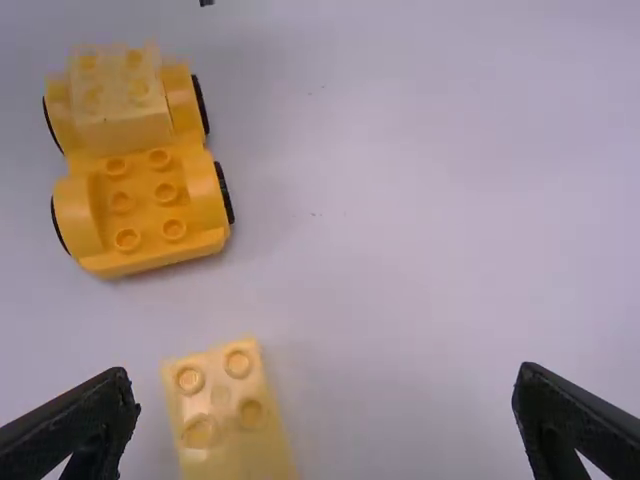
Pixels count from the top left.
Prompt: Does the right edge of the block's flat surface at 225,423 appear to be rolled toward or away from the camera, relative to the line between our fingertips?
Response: Away from the camera.

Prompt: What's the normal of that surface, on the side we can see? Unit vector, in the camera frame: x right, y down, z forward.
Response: x=0.21, y=-0.39, z=-0.89

